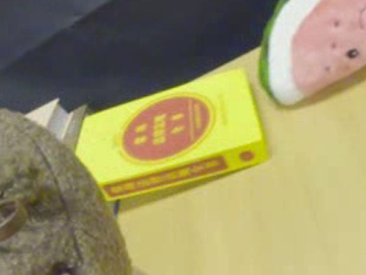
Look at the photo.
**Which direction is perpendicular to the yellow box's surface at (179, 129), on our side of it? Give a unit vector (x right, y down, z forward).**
[-0.35, -0.66, -0.67]

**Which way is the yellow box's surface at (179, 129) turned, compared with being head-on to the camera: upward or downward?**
Up.

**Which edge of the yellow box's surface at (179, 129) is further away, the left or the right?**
The left edge.

